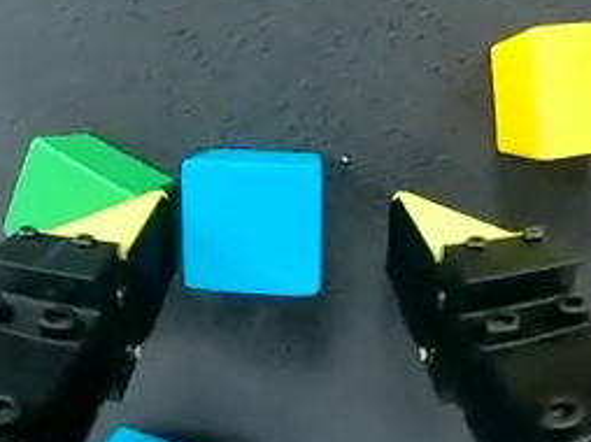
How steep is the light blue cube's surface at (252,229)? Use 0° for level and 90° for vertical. 1°.
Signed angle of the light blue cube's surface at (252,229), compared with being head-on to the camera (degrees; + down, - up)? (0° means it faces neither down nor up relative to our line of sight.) 13
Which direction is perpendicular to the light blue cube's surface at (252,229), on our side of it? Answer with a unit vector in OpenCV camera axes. (-0.07, 0.21, -0.98)
